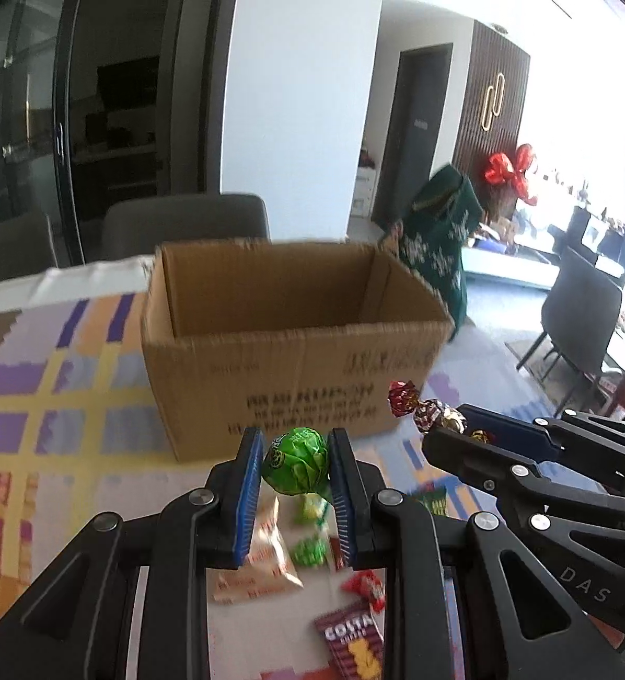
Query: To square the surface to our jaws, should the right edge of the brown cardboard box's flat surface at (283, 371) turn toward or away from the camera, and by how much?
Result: Turn it 13 deg toward the camera
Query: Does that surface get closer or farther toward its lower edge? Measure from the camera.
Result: Farther
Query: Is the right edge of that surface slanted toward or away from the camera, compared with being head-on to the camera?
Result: Away from the camera
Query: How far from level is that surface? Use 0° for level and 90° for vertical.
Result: 87 deg
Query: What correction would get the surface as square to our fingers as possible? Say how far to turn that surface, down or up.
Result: Turn it 30 deg up
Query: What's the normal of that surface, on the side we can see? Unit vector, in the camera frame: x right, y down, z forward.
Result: x=0.27, y=0.66, z=-0.71
